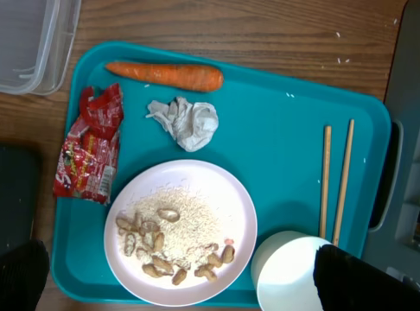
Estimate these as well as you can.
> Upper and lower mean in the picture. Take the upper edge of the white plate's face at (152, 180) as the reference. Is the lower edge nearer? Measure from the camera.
No
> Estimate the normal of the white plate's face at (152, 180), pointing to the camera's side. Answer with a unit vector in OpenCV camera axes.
(0.28, 0.12, -0.95)
